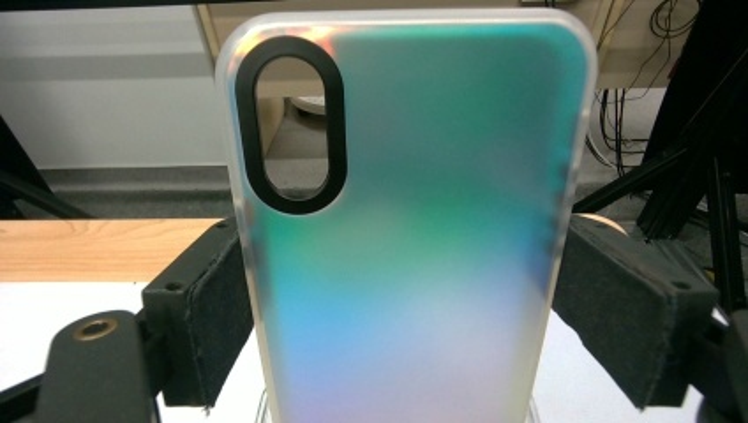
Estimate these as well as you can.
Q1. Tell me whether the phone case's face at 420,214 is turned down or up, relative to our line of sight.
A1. Down.

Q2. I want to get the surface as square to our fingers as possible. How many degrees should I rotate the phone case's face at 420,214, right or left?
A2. Turn it 1 deg left.

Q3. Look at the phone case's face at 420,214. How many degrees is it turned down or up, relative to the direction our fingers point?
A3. 5 deg down.

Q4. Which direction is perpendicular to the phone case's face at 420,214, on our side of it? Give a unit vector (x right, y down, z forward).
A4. [0.03, 0.40, -0.92]

